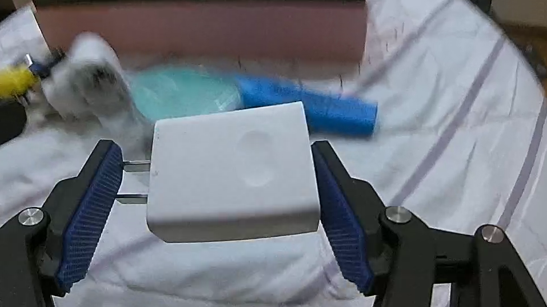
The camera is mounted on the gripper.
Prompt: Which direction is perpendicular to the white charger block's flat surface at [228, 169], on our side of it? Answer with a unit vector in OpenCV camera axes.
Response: (-0.04, -0.44, -0.90)

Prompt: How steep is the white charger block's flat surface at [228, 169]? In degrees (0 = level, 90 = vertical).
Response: 11°

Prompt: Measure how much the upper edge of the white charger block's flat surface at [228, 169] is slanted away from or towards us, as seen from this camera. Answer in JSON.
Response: {"direction": "away", "degrees": 24}

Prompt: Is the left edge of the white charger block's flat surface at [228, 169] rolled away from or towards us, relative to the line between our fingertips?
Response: away

